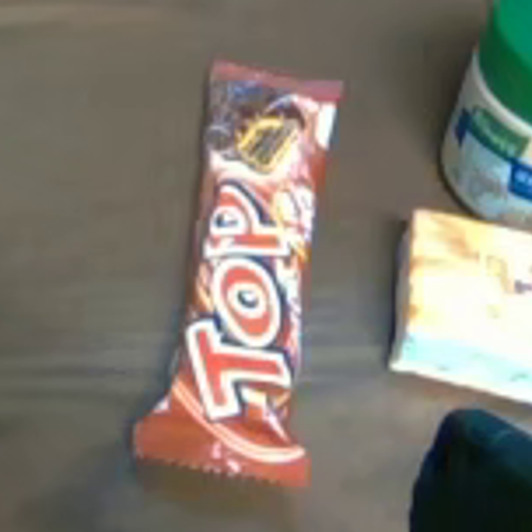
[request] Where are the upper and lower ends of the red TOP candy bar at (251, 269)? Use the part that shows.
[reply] (277, 70) and (223, 475)
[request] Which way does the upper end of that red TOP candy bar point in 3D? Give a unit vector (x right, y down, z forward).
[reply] (0.12, -0.85, 0.51)
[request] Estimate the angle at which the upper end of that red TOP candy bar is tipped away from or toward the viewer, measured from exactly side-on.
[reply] 31° away
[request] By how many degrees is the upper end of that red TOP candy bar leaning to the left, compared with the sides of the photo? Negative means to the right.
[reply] -8
